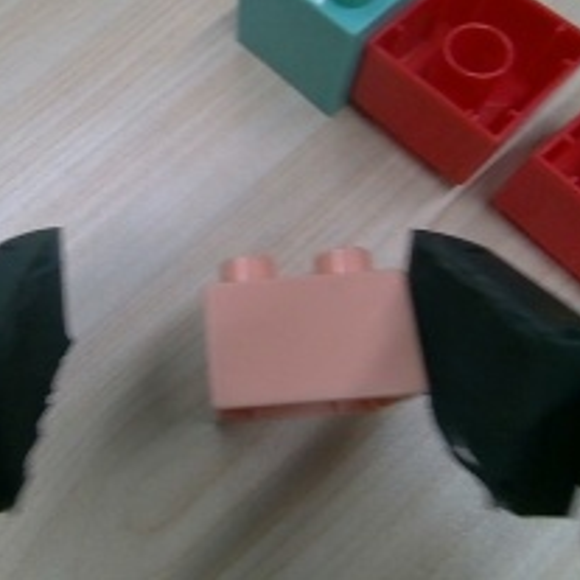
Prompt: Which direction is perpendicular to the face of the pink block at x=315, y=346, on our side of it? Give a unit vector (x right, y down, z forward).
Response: (0.22, -0.26, -0.94)

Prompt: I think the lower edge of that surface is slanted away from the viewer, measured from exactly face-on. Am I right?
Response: no

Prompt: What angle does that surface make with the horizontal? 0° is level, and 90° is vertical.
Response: 8 deg

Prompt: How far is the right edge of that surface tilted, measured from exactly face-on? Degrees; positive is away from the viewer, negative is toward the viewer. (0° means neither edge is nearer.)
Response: 15

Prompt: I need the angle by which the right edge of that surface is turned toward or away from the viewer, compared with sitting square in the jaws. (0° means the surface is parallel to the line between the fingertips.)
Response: away from the viewer by 3 deg

